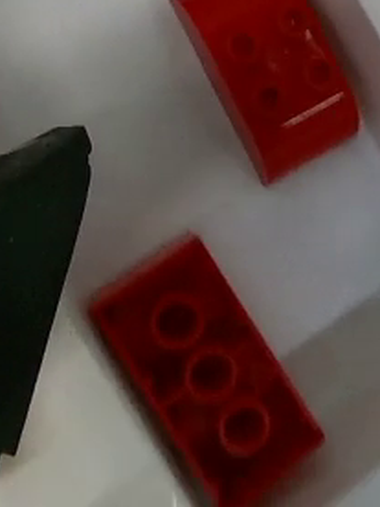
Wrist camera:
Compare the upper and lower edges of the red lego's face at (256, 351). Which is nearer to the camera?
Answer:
Upper
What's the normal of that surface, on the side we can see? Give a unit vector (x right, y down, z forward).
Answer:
[0.17, 0.07, -0.98]
